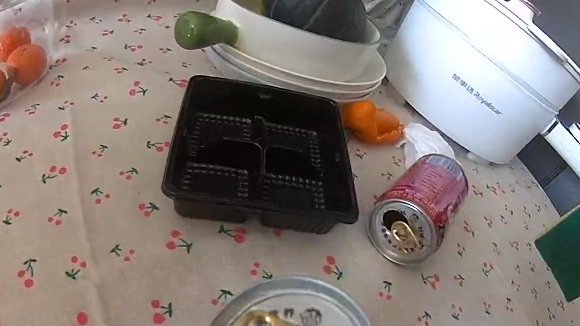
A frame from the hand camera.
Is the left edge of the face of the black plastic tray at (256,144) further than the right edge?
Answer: No
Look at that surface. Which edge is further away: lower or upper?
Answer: The upper edge
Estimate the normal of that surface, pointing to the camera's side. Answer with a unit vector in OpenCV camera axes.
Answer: x=0.32, y=-0.72, z=-0.62
